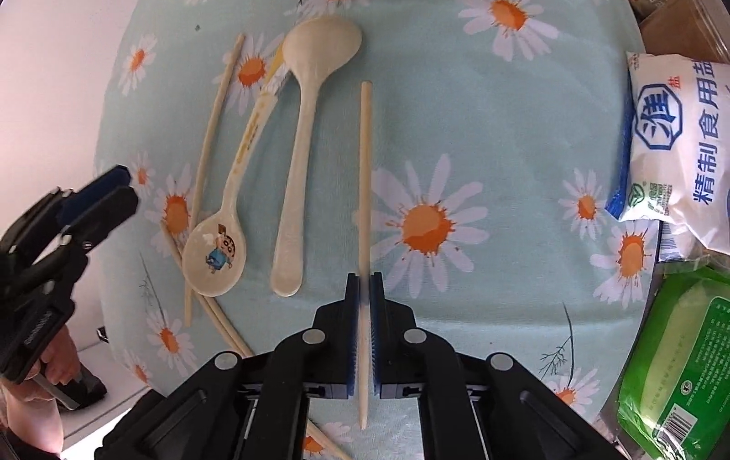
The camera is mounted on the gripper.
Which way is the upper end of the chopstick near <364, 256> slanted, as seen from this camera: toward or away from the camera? Toward.
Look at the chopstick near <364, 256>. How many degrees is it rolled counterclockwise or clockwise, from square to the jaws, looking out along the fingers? 0°.
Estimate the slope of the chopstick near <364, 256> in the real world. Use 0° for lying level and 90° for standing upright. 0°.
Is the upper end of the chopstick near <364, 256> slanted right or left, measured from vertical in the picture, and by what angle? 0°.
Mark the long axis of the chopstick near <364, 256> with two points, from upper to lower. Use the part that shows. <365, 81> and <363, 429>
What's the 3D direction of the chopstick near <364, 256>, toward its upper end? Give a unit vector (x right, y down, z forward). x=0.01, y=-0.99, z=-0.12
